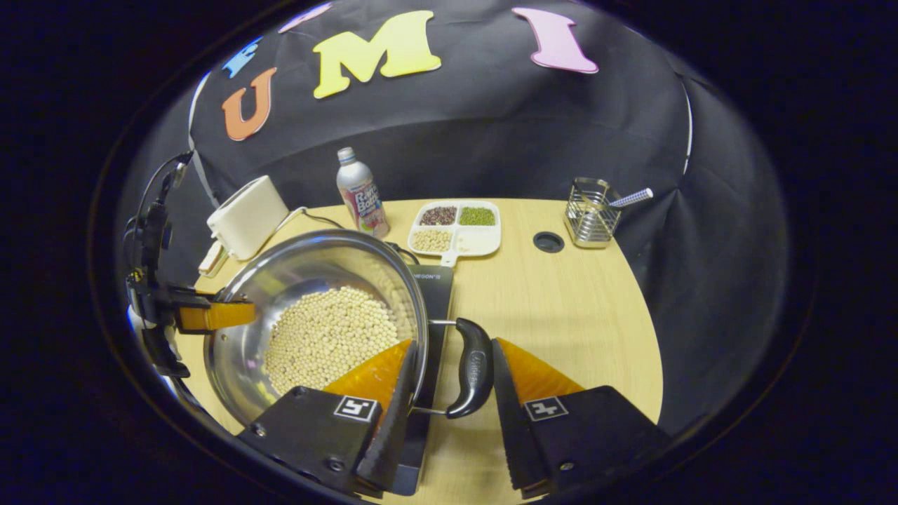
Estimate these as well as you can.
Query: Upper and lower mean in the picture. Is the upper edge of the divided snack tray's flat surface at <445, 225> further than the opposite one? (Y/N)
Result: Y
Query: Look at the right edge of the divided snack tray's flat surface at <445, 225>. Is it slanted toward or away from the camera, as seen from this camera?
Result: Toward the camera
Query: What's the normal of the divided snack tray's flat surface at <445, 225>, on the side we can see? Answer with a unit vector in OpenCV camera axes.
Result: (-0.15, -0.69, -0.71)
